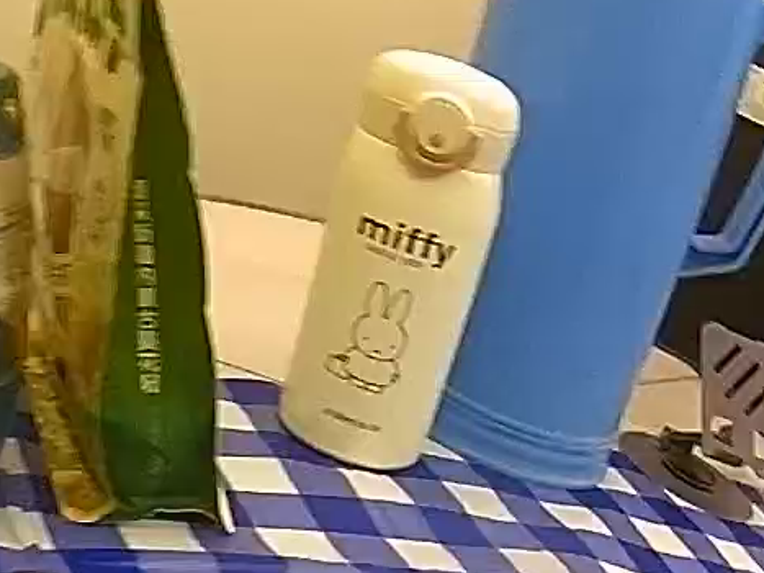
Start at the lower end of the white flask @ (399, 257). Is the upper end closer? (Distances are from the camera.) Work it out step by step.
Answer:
Ends: upper (448, 57); lower (344, 460)
Axis, lower to upper (right, down, forward): x=0.27, y=-0.92, z=-0.28
Result: Yes
